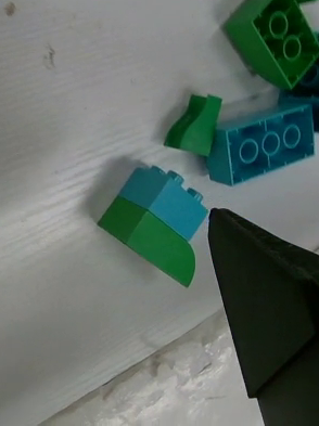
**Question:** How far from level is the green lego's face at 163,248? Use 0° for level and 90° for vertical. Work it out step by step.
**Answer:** Normal (right, down, forward): x=0.51, y=0.25, z=-0.82
Up: x=0.52, y=0.24, z=-0.82
Result: 1 degree

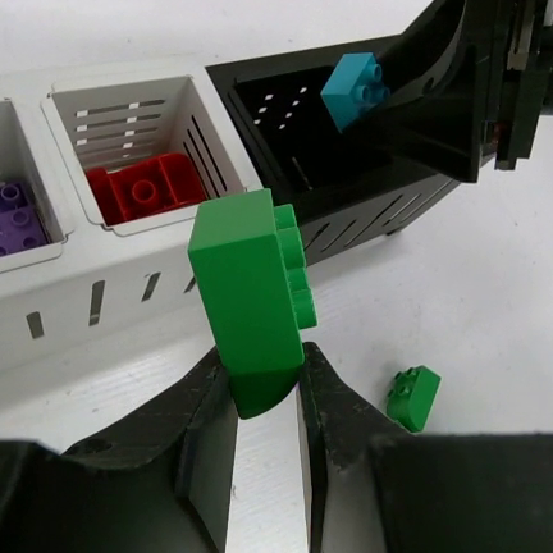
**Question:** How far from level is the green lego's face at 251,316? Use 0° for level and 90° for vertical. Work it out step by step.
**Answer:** Normal (right, down, forward): x=0.00, y=0.45, z=-0.89
Up: x=0.35, y=-0.37, z=-0.86
Result: 53 degrees

